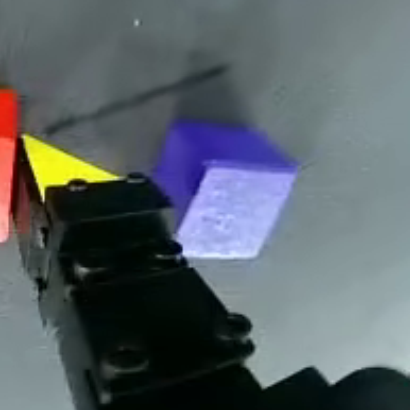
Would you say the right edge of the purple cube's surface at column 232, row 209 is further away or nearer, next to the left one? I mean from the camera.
Further away.
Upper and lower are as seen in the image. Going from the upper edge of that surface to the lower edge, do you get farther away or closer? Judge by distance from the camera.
Farther away.
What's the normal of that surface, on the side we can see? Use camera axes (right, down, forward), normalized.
(0.35, 0.53, -0.77)
